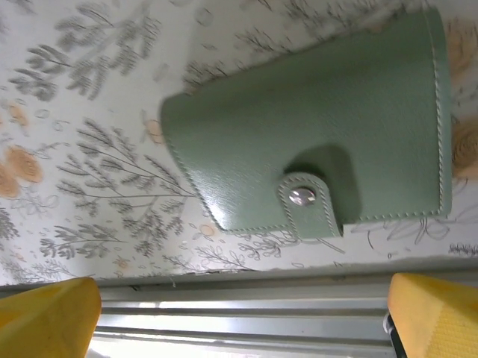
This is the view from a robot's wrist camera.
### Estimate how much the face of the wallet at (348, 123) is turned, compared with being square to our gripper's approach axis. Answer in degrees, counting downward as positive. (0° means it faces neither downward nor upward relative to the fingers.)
7

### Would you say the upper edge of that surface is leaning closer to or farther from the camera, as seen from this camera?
Closer to the camera.

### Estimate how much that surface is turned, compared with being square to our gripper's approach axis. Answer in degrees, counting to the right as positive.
-15

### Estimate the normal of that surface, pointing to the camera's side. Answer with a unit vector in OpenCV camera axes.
(-0.26, 0.52, -0.81)

